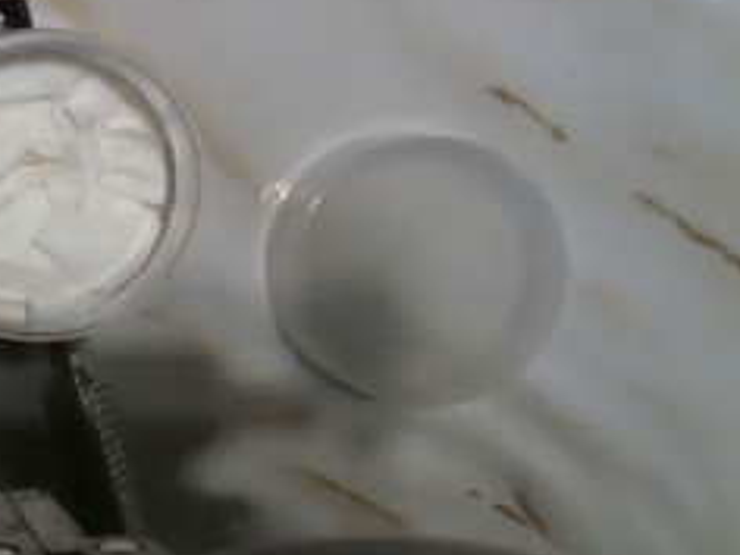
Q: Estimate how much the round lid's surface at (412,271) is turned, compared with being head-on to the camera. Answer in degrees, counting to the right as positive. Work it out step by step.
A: Normal (right, down, forward): [0.34, 0.12, -0.93]
Result: 21
